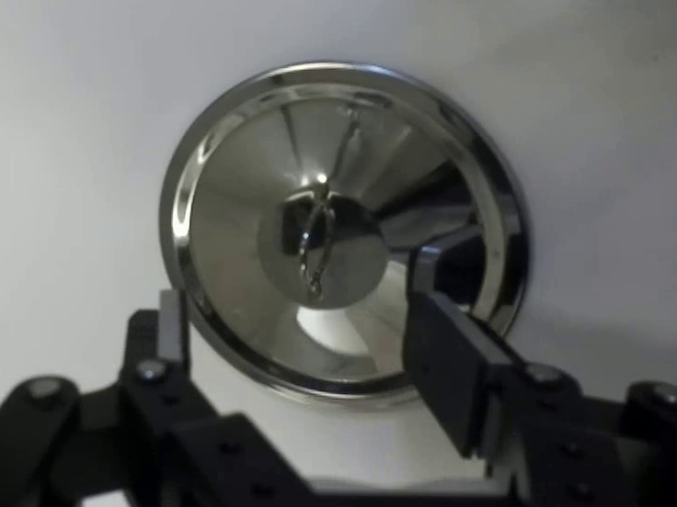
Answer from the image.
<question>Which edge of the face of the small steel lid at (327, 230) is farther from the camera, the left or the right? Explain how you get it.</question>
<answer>Normal (right, down, forward): [-0.28, 0.28, -0.92]
Result: The left edge.</answer>
